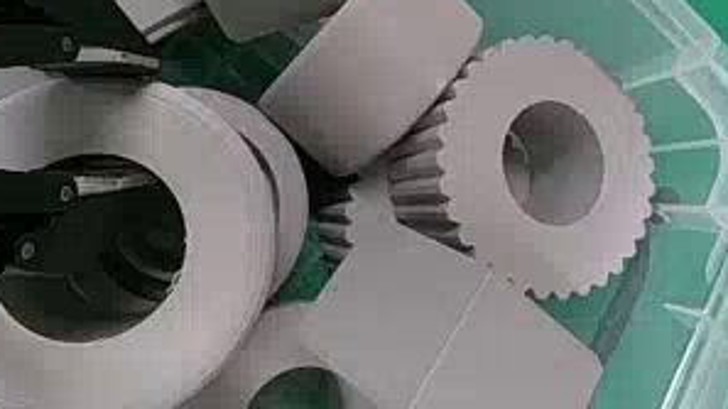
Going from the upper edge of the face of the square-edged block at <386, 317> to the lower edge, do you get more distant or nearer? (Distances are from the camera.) Nearer
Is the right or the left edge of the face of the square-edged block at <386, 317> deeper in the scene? The left edge
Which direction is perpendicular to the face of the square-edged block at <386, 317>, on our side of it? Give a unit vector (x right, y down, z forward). [-0.49, -0.57, -0.66]
